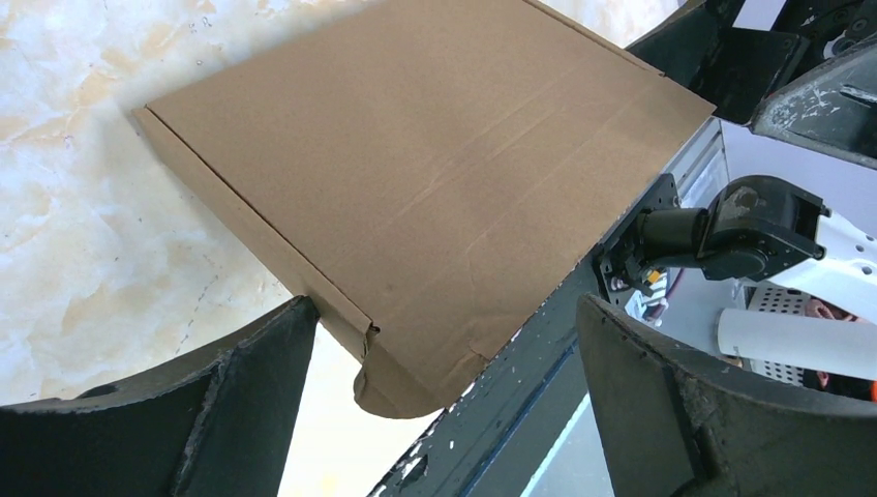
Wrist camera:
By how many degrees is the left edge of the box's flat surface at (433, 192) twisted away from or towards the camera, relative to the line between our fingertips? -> 8 deg towards
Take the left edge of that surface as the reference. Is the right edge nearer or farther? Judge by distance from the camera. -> farther
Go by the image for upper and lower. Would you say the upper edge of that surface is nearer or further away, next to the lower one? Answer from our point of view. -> further away
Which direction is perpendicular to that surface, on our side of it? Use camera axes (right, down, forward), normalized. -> [0.12, -0.52, -0.85]
